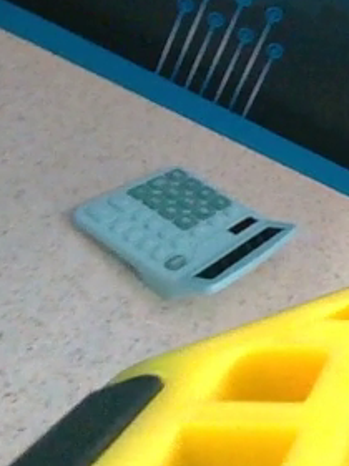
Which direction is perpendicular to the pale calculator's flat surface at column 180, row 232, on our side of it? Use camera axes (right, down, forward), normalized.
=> x=0.16, y=-0.77, z=-0.62
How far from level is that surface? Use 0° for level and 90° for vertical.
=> 9°
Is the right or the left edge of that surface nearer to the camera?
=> the left edge
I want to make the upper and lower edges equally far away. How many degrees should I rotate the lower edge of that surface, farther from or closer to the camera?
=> turn it farther from the camera by 51°
